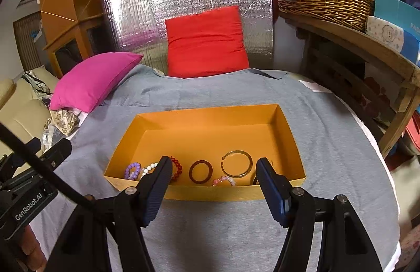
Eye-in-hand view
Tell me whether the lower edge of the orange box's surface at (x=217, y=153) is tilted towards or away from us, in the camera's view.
towards us
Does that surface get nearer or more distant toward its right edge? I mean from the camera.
nearer
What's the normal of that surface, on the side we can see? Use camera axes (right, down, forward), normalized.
x=-0.15, y=-0.72, z=-0.68
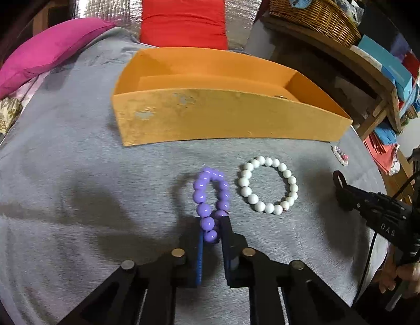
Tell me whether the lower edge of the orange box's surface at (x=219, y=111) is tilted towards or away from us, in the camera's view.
away from us
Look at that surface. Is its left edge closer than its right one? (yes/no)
yes
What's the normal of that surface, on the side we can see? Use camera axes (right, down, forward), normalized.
x=0.23, y=0.79, z=-0.57
